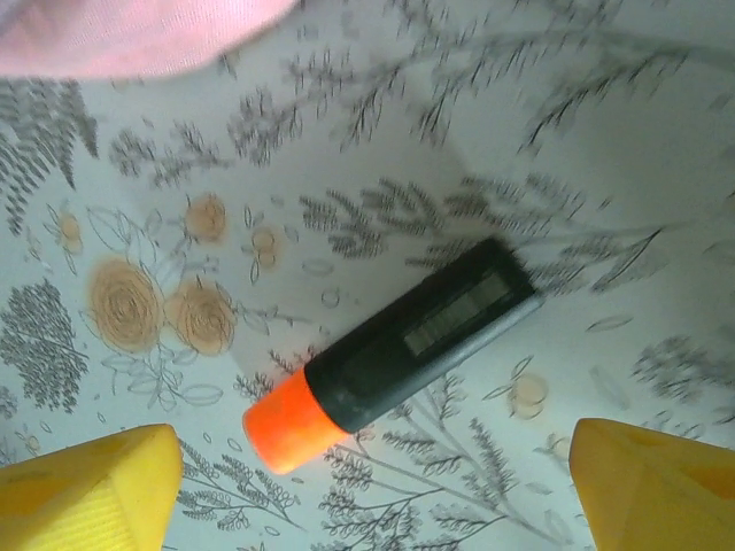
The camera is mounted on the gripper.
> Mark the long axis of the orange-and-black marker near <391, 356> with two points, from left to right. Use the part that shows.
<253, 448> and <523, 267>
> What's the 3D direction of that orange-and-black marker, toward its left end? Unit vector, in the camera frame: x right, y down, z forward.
[-0.76, 0.58, 0.29]
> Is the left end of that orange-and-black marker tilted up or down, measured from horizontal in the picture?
down
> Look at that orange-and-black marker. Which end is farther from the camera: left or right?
left
